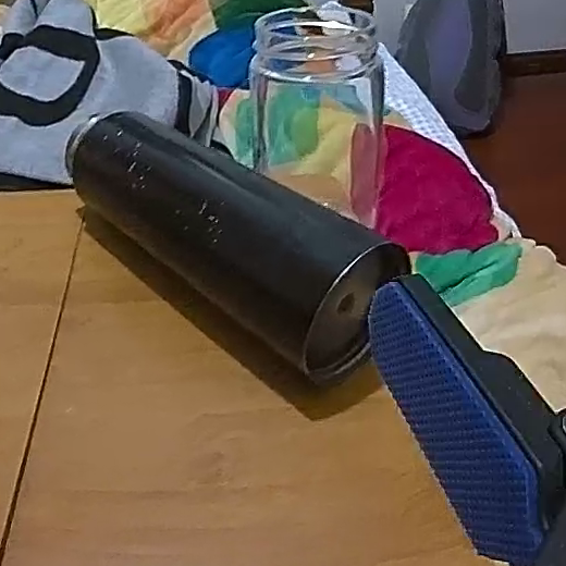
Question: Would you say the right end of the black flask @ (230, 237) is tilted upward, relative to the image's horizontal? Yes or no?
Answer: no

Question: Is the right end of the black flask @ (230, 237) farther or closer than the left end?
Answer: closer

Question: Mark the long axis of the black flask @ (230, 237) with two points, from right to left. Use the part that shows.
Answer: (385, 338) and (76, 133)

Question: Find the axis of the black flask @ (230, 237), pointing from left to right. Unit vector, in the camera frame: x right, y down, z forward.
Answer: (0.68, 0.47, -0.56)

